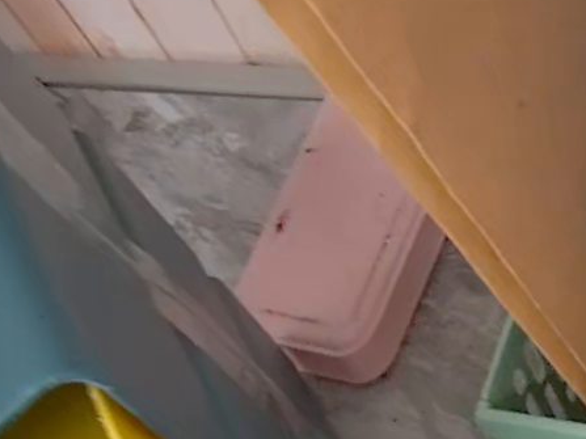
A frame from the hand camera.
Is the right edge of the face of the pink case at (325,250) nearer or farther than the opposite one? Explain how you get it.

Normal (right, down, forward): [-0.48, -0.64, -0.60]
Result: nearer

